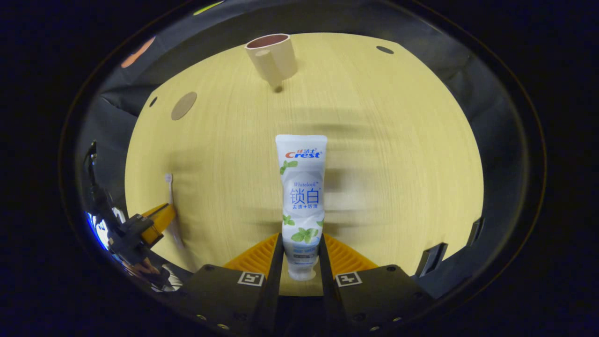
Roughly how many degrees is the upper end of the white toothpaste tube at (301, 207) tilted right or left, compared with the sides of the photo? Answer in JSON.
{"direction": "none", "degrees": 0}
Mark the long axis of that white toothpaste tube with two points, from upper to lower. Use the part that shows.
(301, 134) and (301, 280)
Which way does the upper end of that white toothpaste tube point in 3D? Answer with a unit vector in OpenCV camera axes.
(0.00, -1.00, 0.04)
